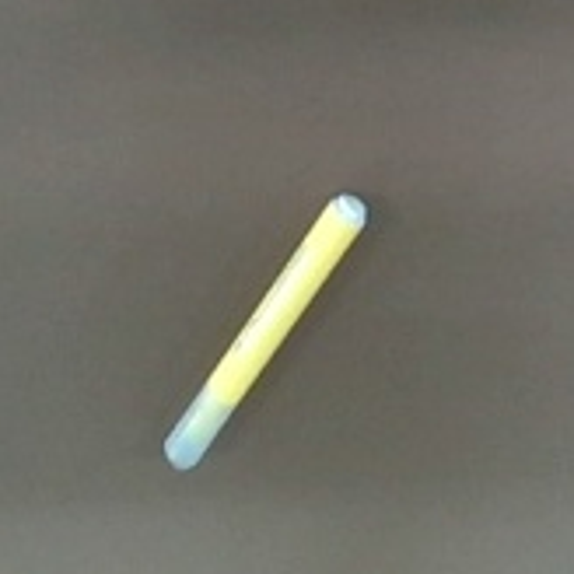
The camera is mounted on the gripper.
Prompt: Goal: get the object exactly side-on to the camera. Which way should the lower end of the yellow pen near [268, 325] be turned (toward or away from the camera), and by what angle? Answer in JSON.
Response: {"turn": "toward", "degrees": 31}

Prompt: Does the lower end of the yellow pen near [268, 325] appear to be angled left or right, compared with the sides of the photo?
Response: left

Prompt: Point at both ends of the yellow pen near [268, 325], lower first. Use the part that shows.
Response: [171, 463] and [358, 197]

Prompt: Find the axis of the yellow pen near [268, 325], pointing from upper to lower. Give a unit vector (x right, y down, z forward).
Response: [-0.51, 0.71, 0.48]

